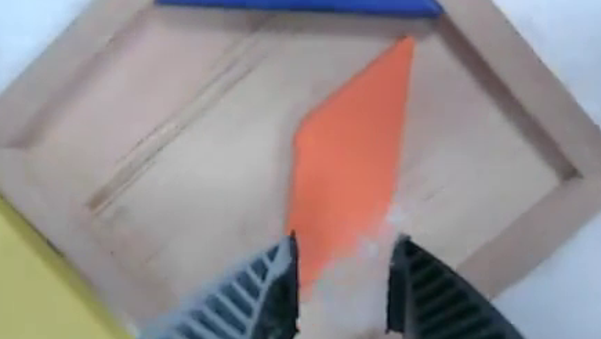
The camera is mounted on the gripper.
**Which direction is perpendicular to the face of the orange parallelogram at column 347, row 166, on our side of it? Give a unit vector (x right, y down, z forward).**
[-0.02, 0.36, -0.93]

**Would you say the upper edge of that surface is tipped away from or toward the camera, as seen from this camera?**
toward

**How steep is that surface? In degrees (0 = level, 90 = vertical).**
1 degree

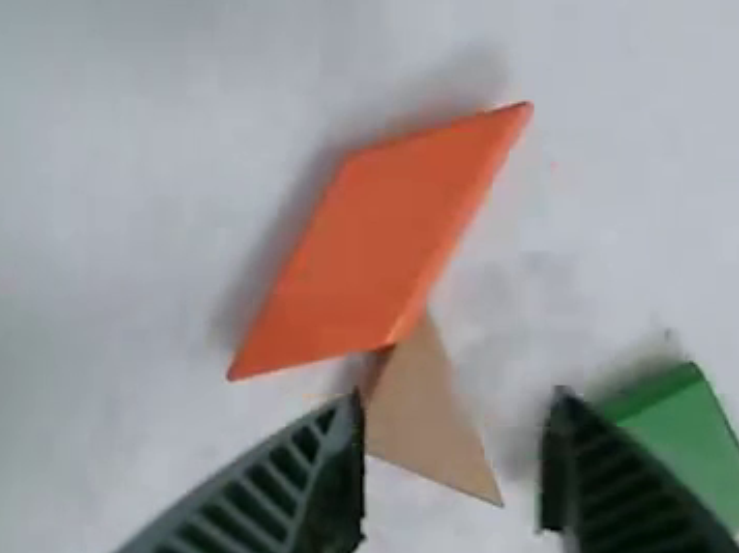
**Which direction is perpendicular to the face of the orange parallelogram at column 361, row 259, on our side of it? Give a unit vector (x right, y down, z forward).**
[-0.62, -0.30, -0.72]

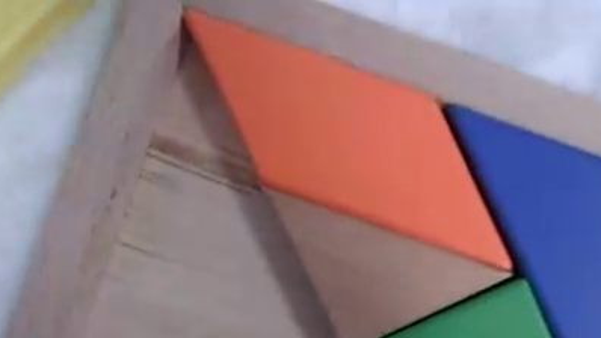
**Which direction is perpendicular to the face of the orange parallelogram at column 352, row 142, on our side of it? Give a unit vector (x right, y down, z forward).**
[-0.13, -0.22, -0.97]

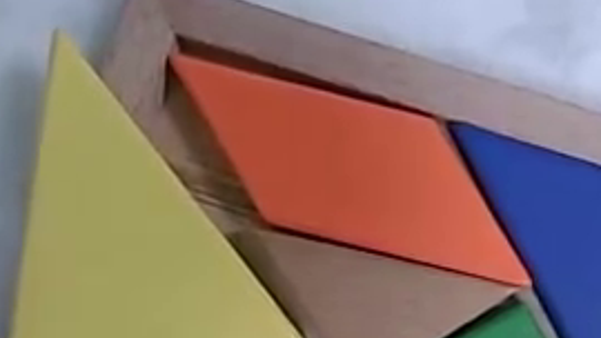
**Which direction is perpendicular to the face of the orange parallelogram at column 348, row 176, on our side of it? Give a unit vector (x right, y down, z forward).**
[-0.11, -0.11, -0.99]

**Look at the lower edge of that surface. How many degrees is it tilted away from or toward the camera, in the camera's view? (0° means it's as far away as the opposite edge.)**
6 degrees toward

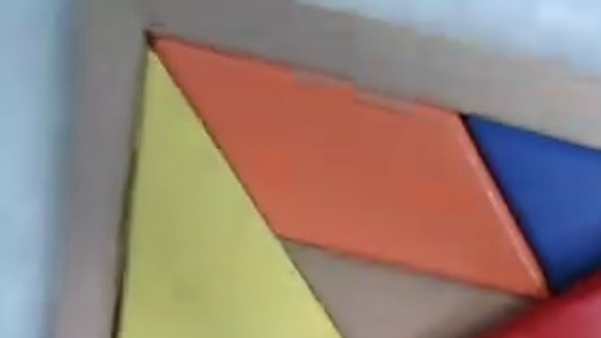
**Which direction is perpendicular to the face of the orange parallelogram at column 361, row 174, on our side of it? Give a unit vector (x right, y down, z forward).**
[-0.09, 0.16, -0.98]

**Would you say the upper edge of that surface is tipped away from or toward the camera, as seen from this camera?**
toward

